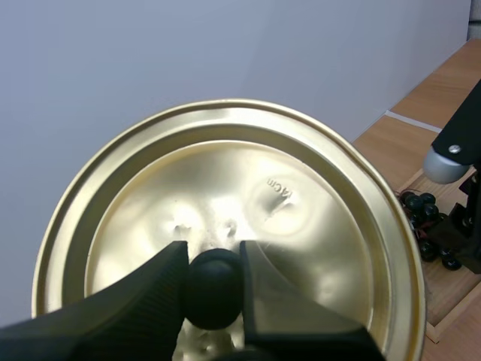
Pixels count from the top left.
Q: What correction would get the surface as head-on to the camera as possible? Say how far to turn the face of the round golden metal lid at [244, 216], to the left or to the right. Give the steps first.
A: Normal (right, down, forward): x=-0.11, y=-0.17, z=-0.98
Result: Turn it right by 6°
